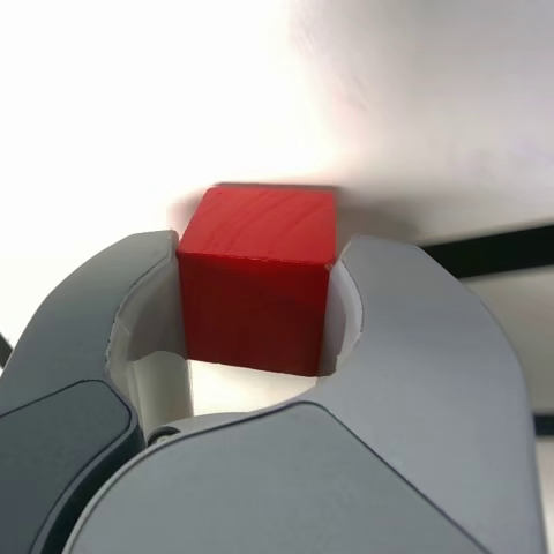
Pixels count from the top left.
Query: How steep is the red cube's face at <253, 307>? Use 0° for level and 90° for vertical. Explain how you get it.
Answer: Normal (right, down, forward): [-0.08, 0.49, -0.87]
Up: [-0.09, 0.60, -0.80]
Result: 7°.
